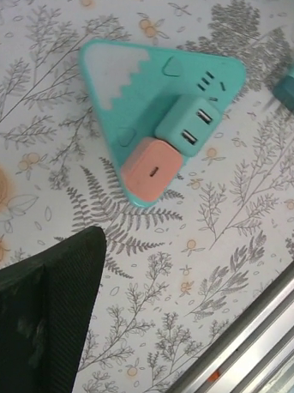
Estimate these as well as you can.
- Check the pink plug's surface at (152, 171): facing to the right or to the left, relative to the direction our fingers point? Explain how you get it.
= Normal (right, down, forward): (0.12, 0.19, -0.97)
Fingers: (0.12, -0.77, 0.63)
Result: Right
